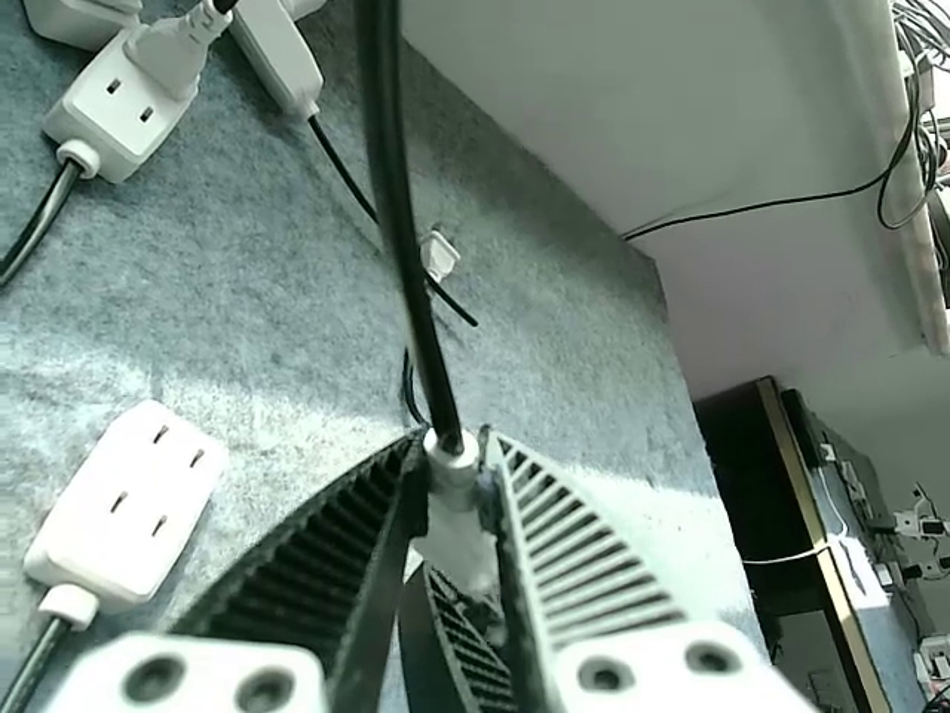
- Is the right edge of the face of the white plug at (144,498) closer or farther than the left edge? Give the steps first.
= Normal (right, down, forward): (0.75, -0.39, -0.54)
Result: farther
